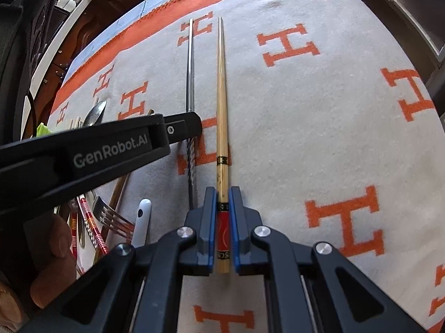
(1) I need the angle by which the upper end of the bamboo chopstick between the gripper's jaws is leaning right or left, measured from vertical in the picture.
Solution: 1° left.
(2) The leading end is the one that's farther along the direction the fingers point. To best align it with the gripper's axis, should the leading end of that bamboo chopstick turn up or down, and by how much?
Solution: Turn it 51° down.
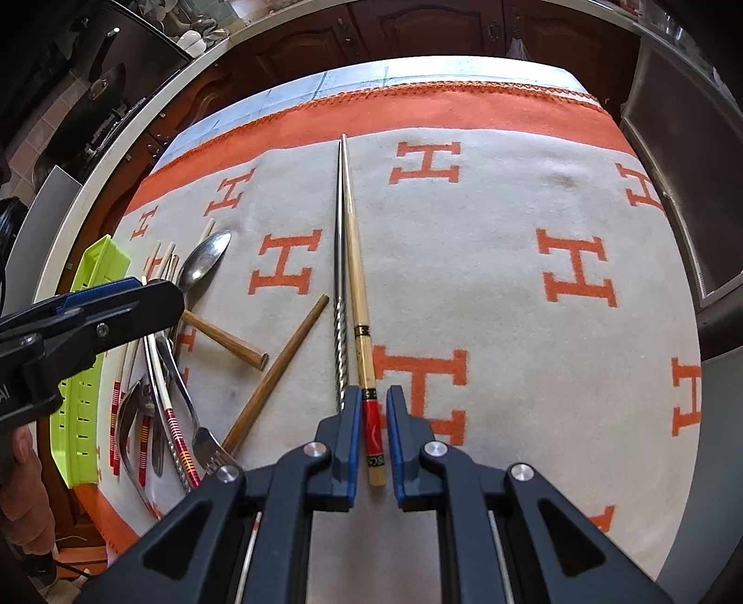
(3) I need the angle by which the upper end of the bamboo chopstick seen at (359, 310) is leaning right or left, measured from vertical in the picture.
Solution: 6° left.
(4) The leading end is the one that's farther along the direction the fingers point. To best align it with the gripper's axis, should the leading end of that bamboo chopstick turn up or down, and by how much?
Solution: Turn it 55° down.
